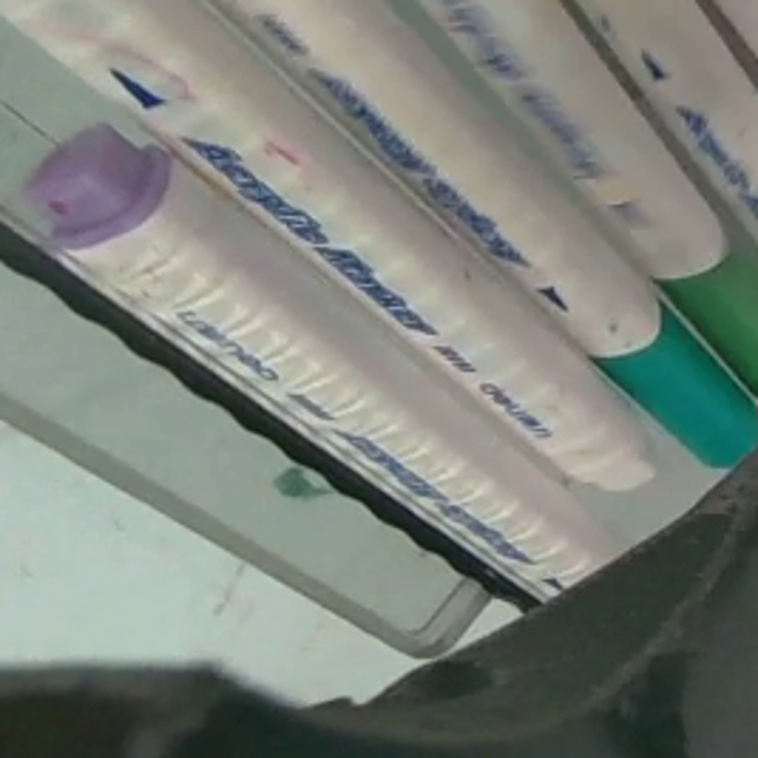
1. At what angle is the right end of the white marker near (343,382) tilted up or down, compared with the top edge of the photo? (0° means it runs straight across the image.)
Down by 37°.
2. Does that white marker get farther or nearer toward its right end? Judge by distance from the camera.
Farther.
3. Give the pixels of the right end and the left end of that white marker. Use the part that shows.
(596,574) and (46,157)
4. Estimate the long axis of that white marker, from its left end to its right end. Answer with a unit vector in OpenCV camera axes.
[0.65, 0.57, 0.50]
